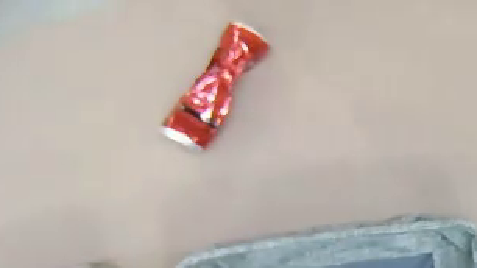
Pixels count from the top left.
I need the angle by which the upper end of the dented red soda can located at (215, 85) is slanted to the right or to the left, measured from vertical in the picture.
Right by 32°.
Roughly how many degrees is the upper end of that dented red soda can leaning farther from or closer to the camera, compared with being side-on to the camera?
Farther by 7°.
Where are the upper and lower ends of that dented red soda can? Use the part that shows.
(252, 29) and (182, 143)
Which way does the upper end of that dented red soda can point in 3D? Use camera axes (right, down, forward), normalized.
(0.48, -0.87, 0.07)
